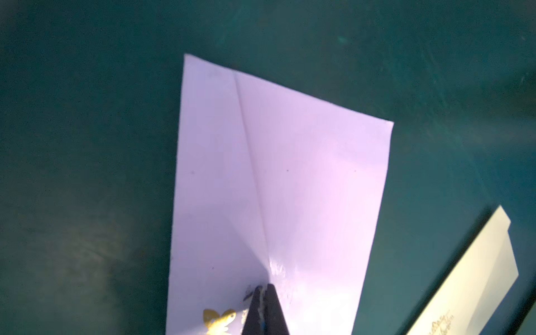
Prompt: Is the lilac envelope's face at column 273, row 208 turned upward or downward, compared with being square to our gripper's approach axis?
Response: up

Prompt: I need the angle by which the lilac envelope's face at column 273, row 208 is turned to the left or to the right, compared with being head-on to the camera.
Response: right by 22 degrees

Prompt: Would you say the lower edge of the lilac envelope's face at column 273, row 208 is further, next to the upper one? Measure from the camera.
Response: yes

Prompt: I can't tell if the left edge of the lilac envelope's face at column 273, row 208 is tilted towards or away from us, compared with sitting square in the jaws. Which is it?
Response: towards

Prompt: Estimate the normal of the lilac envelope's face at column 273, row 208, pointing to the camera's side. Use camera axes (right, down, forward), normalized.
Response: [0.33, 0.16, -0.93]

